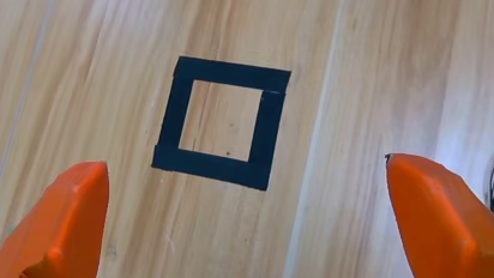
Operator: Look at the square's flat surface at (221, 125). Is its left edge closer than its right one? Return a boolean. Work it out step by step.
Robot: Normal (right, down, forward): (-0.22, -0.22, -0.95)
Result: false
